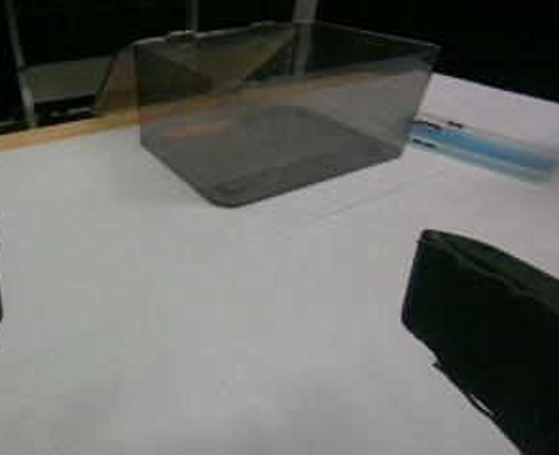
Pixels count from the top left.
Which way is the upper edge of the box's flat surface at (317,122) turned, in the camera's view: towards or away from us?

towards us

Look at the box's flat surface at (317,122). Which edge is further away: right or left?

the right edge

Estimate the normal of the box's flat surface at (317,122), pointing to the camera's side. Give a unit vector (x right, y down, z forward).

[0.63, 0.51, -0.59]

